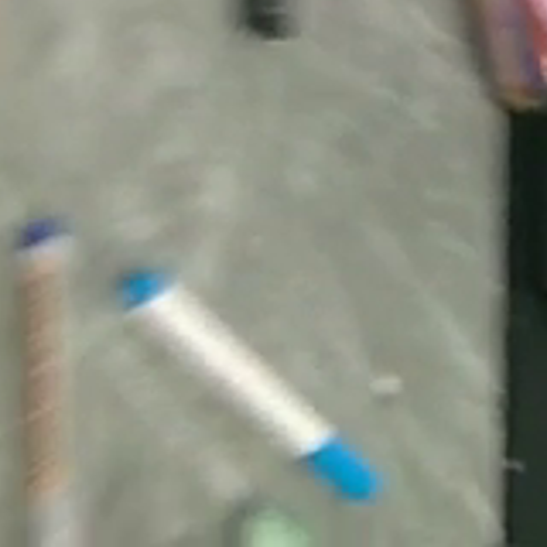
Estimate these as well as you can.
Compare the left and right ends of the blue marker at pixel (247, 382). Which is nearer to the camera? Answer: Left
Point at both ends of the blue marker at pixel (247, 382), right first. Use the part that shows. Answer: (374, 496) and (127, 274)
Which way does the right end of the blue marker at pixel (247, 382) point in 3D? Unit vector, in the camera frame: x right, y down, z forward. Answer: (0.63, 0.56, 0.55)
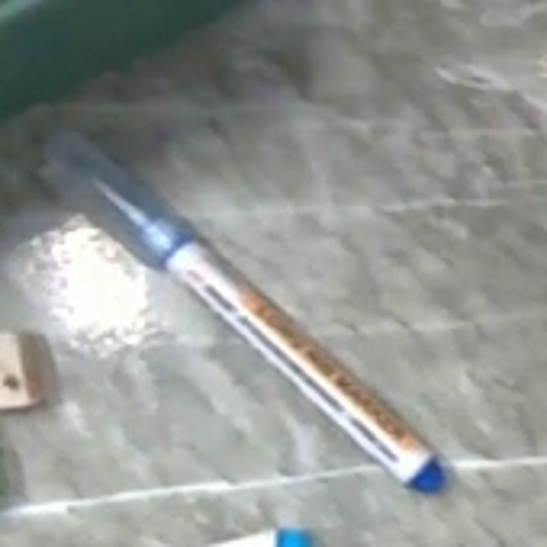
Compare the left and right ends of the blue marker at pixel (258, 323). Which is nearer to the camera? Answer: Right
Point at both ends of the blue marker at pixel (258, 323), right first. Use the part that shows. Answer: (444, 485) and (49, 140)
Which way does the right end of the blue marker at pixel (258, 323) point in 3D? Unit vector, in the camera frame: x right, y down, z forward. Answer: (0.71, 0.67, -0.23)
